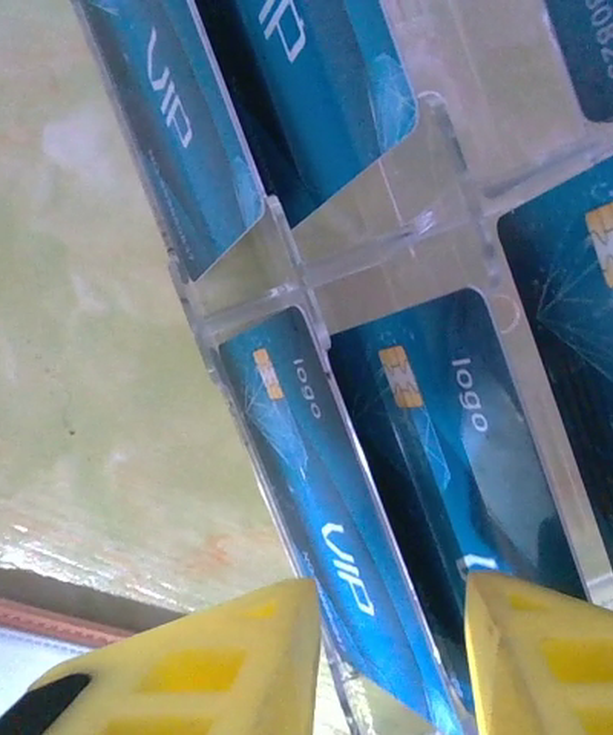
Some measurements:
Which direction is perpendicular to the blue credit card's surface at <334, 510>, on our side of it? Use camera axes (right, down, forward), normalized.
x=-0.84, y=0.33, z=-0.43
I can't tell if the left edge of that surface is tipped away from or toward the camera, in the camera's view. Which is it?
away from the camera
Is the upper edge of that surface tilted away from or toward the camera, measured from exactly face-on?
toward the camera
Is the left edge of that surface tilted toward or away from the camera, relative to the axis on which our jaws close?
away from the camera
